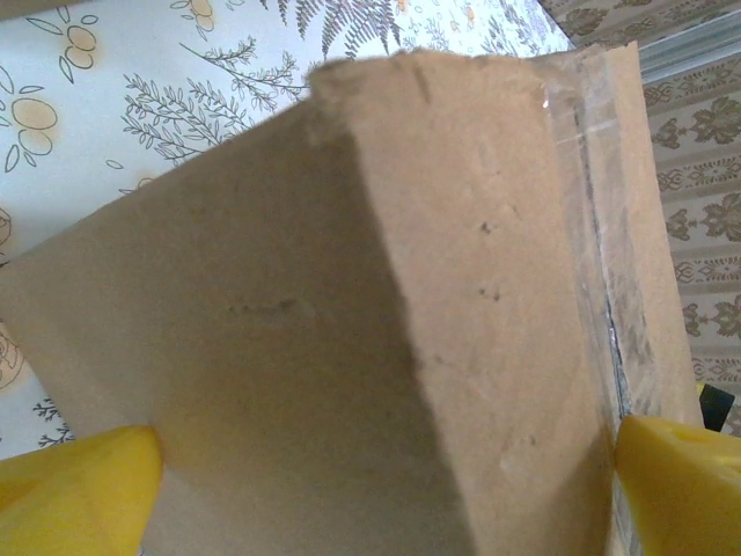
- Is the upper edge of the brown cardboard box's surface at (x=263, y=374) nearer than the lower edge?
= yes
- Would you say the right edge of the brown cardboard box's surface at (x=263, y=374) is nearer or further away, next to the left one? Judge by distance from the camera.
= nearer
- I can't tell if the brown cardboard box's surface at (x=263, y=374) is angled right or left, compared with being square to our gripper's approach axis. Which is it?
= left
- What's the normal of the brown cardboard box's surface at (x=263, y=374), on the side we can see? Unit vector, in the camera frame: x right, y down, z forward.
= x=-0.52, y=0.37, z=-0.77
